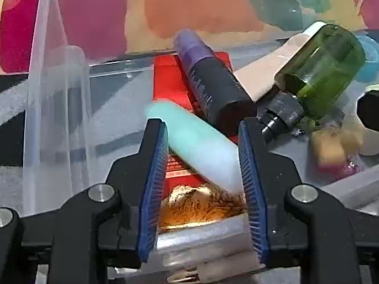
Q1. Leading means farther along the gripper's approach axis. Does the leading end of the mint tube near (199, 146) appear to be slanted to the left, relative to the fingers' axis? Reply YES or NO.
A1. YES

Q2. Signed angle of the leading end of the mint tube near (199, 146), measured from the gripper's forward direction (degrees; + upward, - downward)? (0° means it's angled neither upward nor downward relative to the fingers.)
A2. 12

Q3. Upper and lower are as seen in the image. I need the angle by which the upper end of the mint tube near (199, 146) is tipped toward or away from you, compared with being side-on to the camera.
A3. away by 38°

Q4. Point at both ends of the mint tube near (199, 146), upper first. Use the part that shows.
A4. (155, 98) and (245, 193)

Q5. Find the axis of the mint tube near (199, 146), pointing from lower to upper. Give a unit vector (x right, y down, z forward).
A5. [-0.53, -0.59, 0.61]

